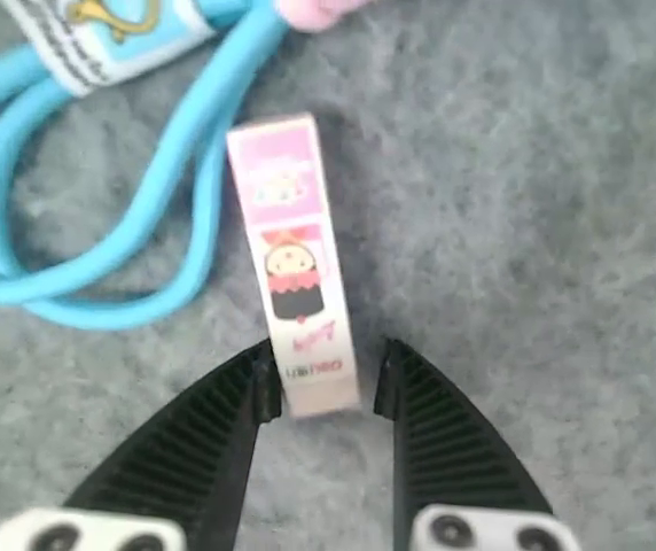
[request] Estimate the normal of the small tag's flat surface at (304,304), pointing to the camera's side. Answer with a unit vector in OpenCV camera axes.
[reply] (0.05, 0.42, -0.91)
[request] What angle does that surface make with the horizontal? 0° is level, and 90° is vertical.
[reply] 3°
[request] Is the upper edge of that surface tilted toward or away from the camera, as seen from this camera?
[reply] Toward the camera
